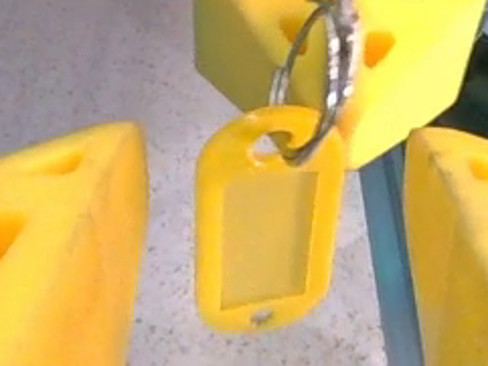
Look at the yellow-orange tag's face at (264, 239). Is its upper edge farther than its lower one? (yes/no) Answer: No.
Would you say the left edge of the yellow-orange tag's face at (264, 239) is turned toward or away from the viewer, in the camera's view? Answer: Toward.
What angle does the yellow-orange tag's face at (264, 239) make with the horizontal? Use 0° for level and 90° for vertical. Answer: 84°.
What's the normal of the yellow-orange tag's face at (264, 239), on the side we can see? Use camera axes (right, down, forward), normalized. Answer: [0.13, 0.69, -0.71]
